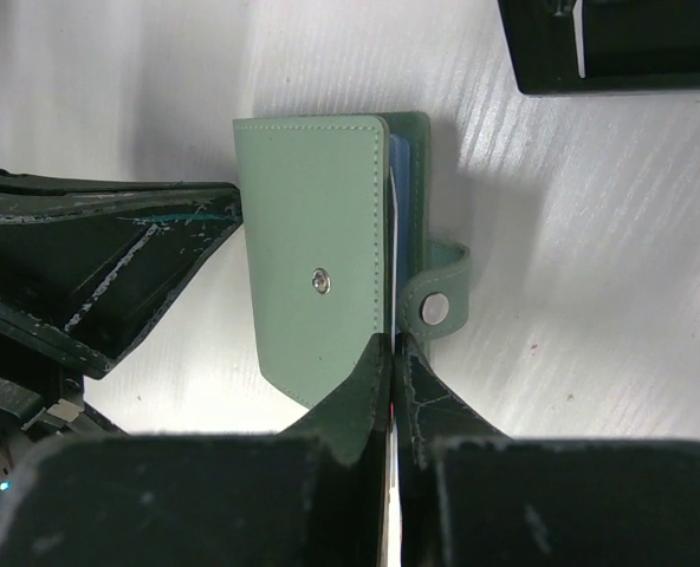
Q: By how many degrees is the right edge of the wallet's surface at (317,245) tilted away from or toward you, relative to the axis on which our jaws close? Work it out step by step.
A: Normal (right, down, forward): [-0.75, 0.19, -0.63]
Line between the fingertips: [1.00, 0.00, -0.09]
Result: 43° toward
